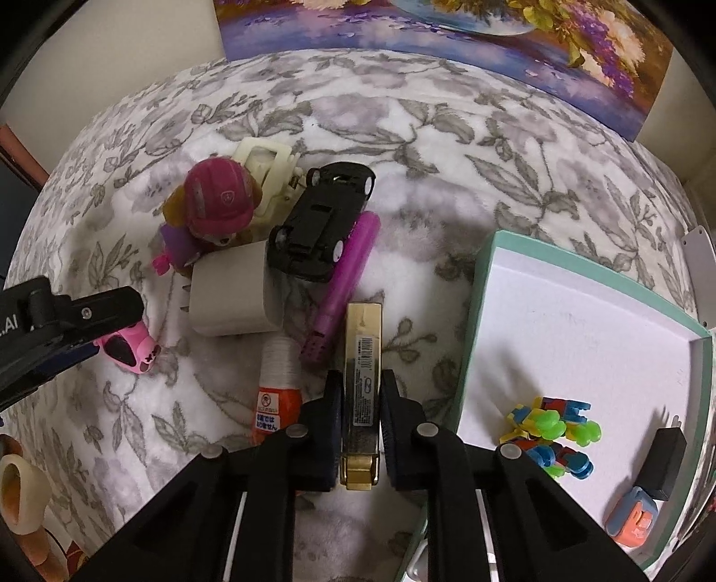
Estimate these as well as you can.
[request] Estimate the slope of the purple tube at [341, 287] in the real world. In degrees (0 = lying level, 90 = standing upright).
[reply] 0 degrees
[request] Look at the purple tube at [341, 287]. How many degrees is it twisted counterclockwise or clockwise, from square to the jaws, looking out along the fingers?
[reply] CW by 24 degrees
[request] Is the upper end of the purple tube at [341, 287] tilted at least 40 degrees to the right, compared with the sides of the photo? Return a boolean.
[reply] False
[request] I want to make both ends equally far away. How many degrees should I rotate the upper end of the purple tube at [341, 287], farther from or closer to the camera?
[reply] Turn it closer to the camera by 16 degrees
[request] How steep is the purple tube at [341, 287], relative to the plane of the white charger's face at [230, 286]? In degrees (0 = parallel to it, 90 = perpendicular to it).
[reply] 1 degree
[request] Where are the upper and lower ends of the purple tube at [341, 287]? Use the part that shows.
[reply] [374, 212] and [310, 363]
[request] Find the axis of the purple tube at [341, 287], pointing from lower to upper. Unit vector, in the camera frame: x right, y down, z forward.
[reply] (0.36, -0.89, 0.27)
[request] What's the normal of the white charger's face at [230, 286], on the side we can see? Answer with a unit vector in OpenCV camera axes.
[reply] (-0.09, -0.30, -0.95)
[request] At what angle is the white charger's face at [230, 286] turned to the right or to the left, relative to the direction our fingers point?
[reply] Left by 6 degrees
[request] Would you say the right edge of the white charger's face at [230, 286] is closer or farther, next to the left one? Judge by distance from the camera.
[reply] Closer
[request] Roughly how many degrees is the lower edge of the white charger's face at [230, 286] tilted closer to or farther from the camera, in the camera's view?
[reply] Closer by 21 degrees
